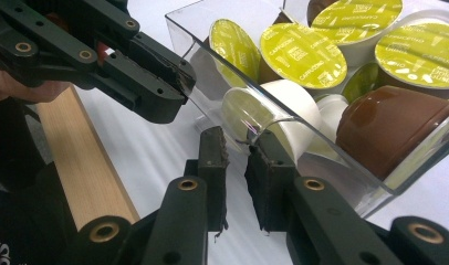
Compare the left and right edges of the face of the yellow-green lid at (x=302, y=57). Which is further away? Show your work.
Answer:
Normal (right, down, forward): [0.19, -0.48, -0.86]
Result: right
